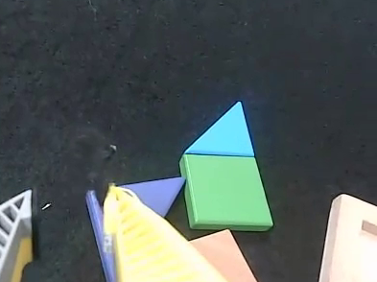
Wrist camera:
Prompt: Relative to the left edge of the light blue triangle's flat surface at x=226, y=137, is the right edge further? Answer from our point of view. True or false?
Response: True

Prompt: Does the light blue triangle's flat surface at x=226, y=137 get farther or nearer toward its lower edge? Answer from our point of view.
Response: Nearer

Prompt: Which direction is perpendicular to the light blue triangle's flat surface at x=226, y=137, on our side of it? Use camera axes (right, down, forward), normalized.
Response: (0.27, -0.55, -0.79)

